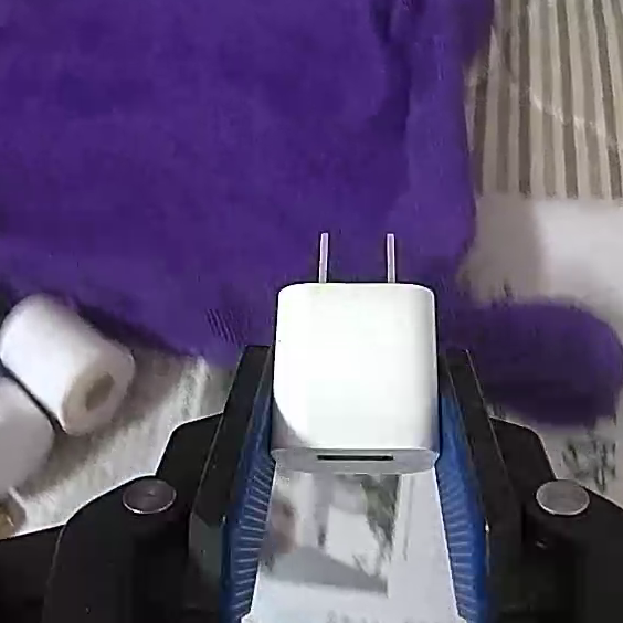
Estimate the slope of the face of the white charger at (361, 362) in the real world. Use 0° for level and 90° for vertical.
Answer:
3 degrees
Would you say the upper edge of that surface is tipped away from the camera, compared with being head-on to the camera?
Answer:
yes
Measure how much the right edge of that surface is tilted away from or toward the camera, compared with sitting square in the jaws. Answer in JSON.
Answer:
{"direction": "toward", "degrees": 2}
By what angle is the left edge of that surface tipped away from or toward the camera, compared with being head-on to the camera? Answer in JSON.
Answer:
{"direction": "away", "degrees": 1}
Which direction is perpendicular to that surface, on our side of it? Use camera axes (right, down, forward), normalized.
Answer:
(-0.08, -0.42, -0.90)
